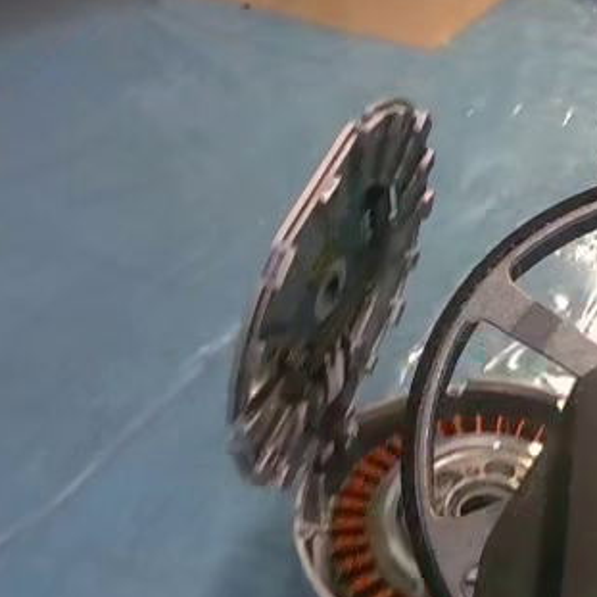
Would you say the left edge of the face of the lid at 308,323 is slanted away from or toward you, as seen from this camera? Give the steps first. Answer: Normal (right, down, forward): (0.88, 0.31, -0.36)
Result: Toward.
